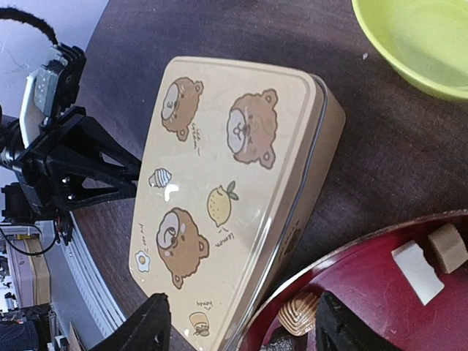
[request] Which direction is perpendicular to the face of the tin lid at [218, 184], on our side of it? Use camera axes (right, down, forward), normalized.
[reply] (-0.61, 0.01, -0.79)
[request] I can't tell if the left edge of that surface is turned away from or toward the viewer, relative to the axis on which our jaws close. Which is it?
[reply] away from the viewer
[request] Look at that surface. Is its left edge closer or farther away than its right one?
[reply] farther away
